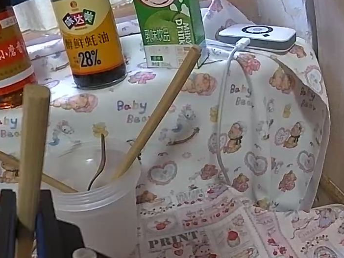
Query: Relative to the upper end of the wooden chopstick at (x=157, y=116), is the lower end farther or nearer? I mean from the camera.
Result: Farther
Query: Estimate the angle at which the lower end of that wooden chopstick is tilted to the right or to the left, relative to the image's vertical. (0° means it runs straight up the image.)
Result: 32 deg left
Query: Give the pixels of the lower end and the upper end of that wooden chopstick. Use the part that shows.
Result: (x=112, y=183) and (x=197, y=46)
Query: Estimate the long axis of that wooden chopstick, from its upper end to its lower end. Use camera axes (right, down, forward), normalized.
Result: x=-0.52, y=0.72, z=0.46
